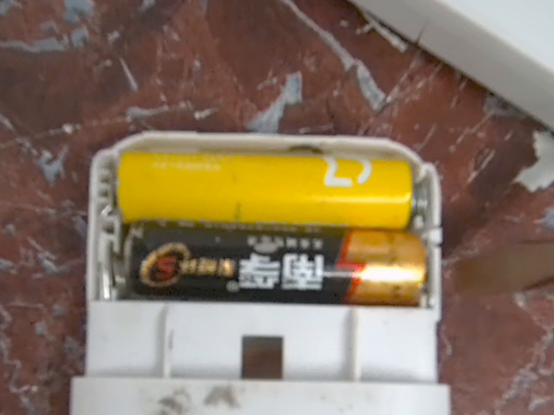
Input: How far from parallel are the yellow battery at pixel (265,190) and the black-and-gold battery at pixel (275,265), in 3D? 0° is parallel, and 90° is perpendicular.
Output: 1 degree
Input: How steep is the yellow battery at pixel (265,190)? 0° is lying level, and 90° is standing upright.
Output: 3 degrees
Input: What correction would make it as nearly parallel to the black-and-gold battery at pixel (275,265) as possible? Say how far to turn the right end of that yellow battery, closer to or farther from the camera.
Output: turn it farther from the camera by 1 degree
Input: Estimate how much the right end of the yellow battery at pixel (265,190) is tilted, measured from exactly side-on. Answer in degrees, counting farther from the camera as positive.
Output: 0
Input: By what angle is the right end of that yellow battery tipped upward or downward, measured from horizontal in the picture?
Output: downward by 3 degrees
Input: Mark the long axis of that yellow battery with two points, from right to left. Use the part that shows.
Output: (412,199) and (117,182)
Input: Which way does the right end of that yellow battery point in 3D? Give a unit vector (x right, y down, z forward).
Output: (1.00, 0.06, 0.02)
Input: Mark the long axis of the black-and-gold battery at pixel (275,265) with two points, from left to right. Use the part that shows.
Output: (125,258) and (426,271)
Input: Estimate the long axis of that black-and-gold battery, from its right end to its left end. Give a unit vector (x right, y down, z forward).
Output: (-1.00, -0.04, -0.04)
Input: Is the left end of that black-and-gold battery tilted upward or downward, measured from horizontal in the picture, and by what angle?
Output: upward by 3 degrees
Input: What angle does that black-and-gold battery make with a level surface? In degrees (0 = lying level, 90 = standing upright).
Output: 2 degrees
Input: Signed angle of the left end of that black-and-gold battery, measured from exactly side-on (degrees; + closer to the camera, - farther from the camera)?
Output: 2
